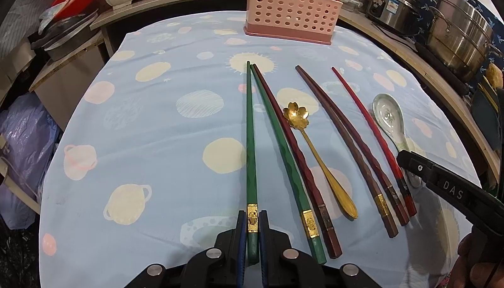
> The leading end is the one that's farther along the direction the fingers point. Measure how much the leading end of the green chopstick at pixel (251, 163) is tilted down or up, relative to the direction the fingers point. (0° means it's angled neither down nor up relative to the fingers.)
up by 42°
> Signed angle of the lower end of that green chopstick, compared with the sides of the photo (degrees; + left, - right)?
-2
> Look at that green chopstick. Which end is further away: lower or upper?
the upper end
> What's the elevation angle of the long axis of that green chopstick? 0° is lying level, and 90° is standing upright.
1°
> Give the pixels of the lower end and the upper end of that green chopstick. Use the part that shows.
(253, 264) and (248, 61)
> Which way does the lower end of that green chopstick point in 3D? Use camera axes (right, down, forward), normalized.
[0.03, 0.78, -0.63]
